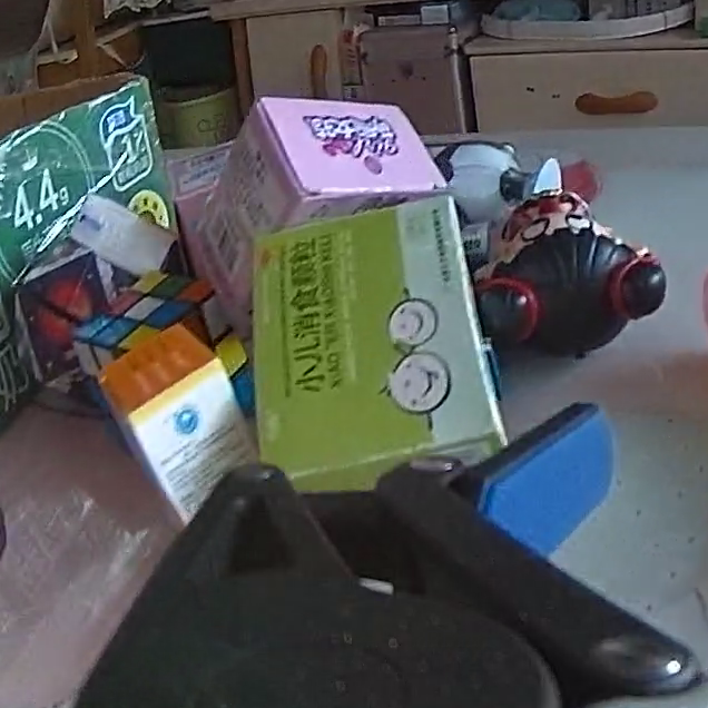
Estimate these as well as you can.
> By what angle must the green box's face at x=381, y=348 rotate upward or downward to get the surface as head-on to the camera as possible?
Turn it 34 deg down
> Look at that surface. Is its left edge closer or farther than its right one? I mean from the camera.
Farther
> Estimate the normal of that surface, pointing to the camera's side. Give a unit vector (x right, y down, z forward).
[-0.34, -0.52, -0.78]
